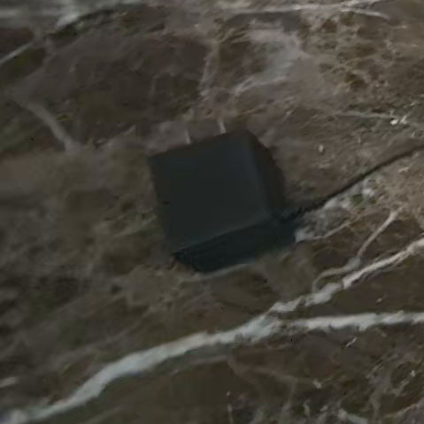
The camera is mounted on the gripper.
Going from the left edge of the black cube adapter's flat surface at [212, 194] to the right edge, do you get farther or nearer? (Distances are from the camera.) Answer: Nearer.
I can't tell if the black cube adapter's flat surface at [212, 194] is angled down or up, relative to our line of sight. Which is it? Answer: Up.
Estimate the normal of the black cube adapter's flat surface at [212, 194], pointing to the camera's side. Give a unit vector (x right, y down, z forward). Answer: x=-0.45, y=-0.43, z=-0.78
